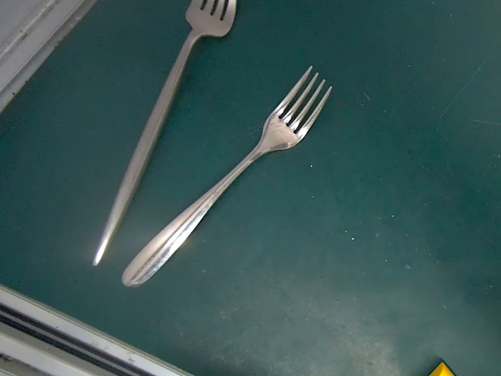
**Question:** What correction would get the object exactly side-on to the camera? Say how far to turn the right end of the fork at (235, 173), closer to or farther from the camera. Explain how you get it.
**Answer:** Ends: right (328, 82); left (123, 284)
Axis, left to right (right, down, forward): x=0.67, y=-0.74, z=-0.08
Result: turn it farther from the camera by 5°

